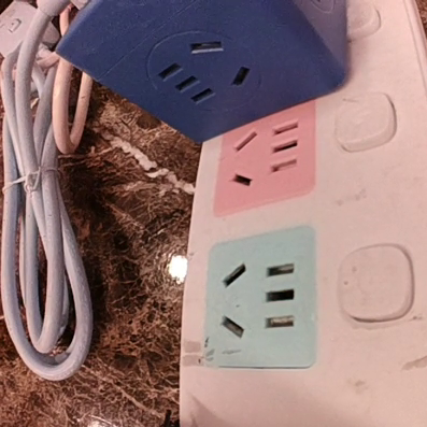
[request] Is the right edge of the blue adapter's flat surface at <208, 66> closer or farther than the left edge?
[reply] Closer.
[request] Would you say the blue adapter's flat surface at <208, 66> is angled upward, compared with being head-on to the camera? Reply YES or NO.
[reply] NO
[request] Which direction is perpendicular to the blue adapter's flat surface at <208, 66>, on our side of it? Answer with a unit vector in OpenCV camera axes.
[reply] [-0.09, 0.89, -0.44]
